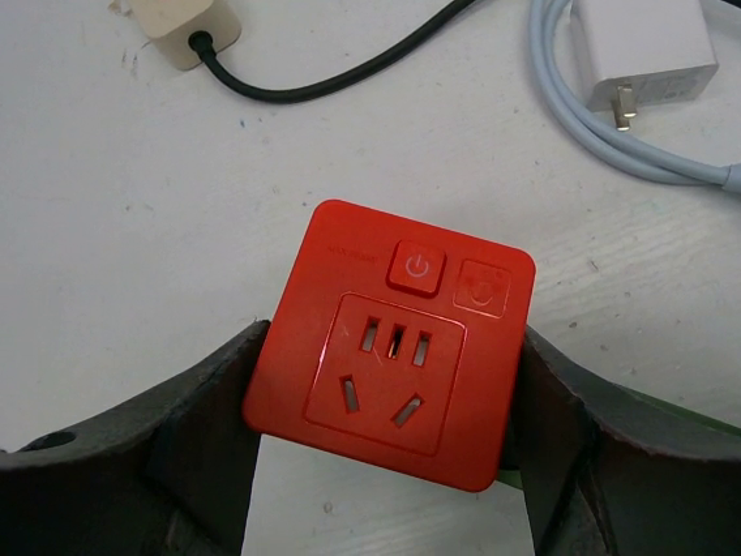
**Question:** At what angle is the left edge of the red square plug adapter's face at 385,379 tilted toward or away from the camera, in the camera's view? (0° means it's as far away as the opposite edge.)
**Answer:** away from the camera by 2°

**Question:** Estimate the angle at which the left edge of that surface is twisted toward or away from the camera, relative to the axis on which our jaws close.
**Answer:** toward the camera by 1°

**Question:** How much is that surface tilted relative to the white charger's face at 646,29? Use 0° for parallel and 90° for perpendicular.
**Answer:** 12°

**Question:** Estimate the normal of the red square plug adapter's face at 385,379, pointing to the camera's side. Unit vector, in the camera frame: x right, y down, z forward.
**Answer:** x=-0.06, y=-0.27, z=-0.96

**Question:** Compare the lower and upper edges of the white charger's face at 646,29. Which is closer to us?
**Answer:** the lower edge

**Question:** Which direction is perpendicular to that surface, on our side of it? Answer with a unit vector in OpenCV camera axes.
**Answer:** x=-0.25, y=-0.19, z=-0.95

